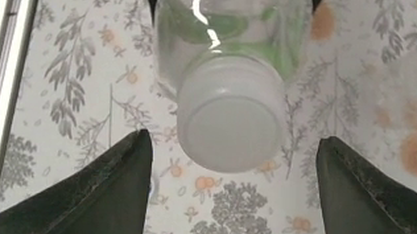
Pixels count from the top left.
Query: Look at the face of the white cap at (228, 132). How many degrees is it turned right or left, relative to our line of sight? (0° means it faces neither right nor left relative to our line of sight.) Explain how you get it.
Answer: Normal (right, down, forward): (0.02, 0.55, -0.83)
Result: 4 deg right
